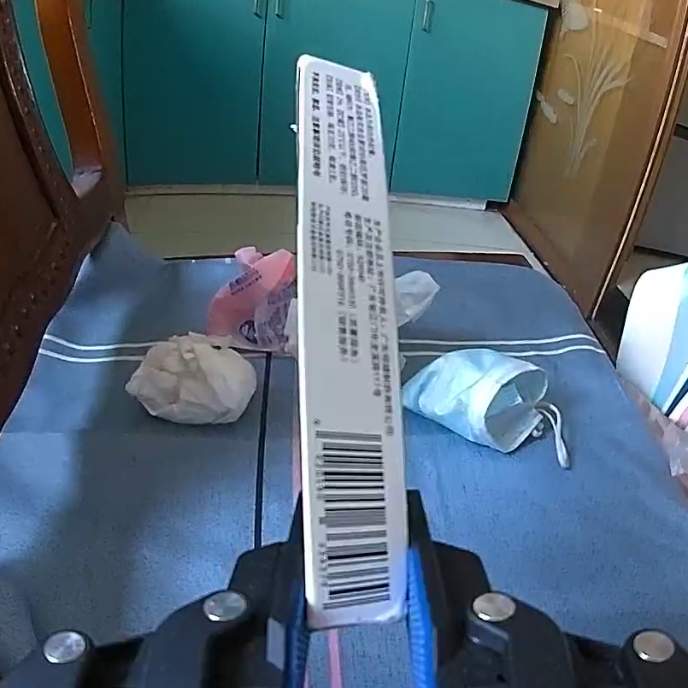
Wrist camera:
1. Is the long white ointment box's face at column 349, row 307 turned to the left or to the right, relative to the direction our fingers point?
To the right.
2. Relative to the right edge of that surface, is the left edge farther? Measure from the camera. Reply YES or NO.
NO
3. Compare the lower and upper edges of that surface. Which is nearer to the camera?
The lower edge.
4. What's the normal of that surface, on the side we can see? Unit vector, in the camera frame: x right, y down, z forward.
[0.47, -0.32, -0.82]
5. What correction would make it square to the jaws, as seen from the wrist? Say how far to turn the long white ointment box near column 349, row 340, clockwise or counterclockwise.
Turn it 3° clockwise.
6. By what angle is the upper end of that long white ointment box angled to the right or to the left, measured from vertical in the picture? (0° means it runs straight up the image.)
3° to the left.
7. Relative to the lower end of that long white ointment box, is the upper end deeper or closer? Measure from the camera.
Deeper.
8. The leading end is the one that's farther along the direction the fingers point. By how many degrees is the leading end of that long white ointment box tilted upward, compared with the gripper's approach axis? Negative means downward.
58
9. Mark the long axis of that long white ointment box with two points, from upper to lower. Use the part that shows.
column 336, row 54 and column 362, row 627
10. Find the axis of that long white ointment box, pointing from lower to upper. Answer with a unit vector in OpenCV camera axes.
[-0.04, -0.94, 0.34]
